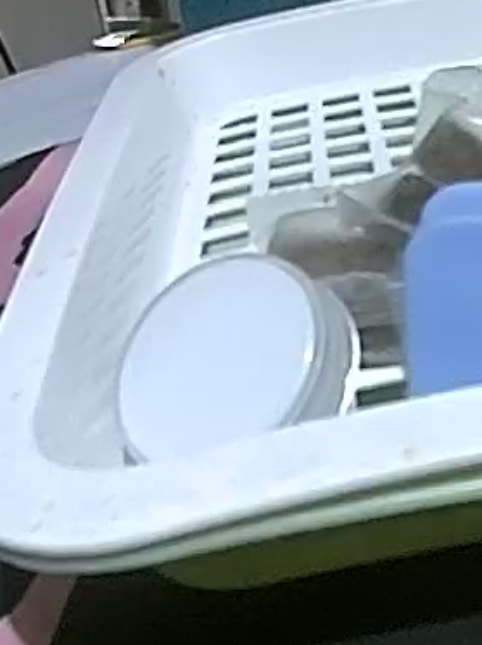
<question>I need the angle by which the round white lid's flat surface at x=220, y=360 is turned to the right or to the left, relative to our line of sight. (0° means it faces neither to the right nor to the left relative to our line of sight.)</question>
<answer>33° to the left</answer>
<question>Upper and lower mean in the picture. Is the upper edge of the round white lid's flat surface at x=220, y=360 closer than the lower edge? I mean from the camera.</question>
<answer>no</answer>
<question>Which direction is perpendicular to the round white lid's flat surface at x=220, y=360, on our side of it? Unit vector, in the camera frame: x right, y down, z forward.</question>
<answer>x=-0.50, y=-0.38, z=-0.78</answer>
